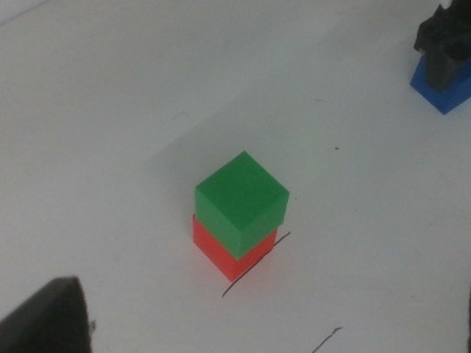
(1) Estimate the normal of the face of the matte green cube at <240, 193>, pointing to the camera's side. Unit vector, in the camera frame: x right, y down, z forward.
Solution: [0.03, -0.40, -0.92]
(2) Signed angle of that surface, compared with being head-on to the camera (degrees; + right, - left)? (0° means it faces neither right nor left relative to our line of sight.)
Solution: 2
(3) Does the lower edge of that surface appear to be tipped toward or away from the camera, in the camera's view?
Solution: Toward the camera
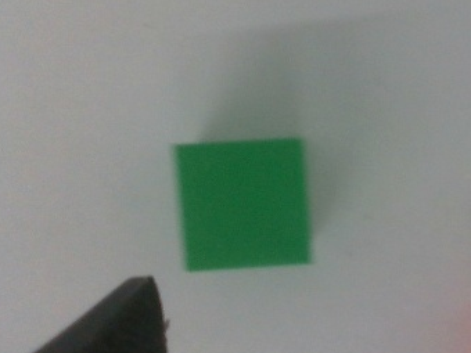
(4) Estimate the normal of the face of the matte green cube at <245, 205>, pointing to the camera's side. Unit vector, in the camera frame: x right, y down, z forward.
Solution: [0.05, -0.01, -1.00]
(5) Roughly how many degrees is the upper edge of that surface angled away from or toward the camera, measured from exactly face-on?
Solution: 2° toward the camera
